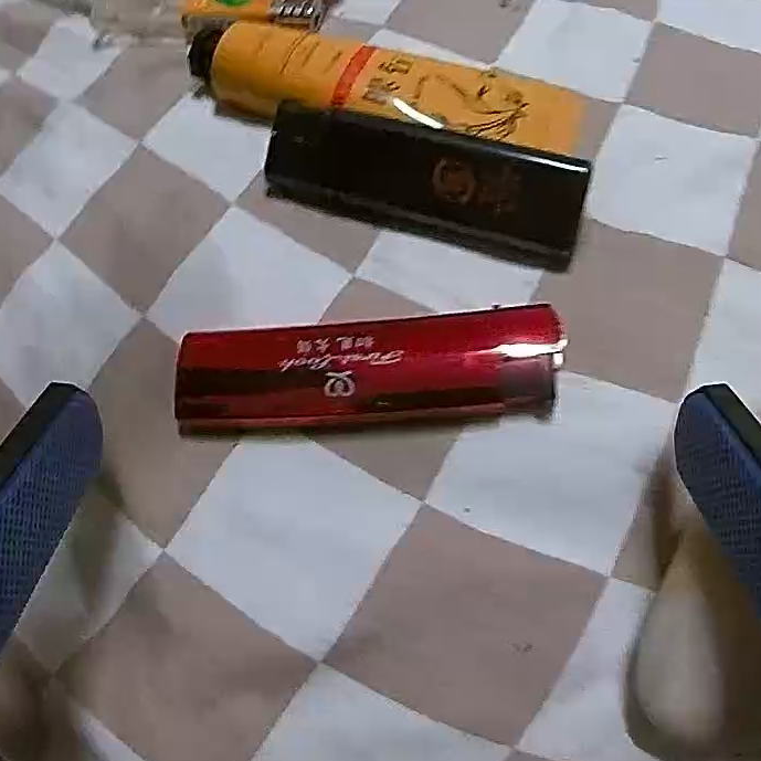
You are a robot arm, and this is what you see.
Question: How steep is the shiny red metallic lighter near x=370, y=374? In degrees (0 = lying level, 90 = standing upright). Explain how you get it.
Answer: Ends: right x=566, y=356; left x=174, y=382
Axis, left to right (right, down, forward): (0.99, -0.07, -0.09)
Up: (-0.15, -0.37, -0.92)
Result: 2°.

